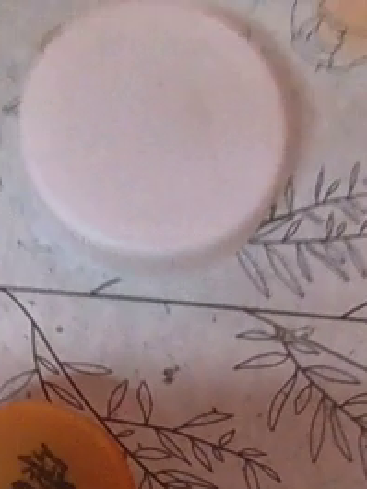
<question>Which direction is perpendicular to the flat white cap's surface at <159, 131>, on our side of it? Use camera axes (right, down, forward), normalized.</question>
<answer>[0.09, -0.31, -0.94]</answer>
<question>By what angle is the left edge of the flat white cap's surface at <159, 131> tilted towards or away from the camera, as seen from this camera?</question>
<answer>4 degrees towards</answer>
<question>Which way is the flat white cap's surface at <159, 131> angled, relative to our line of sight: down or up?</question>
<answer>up</answer>
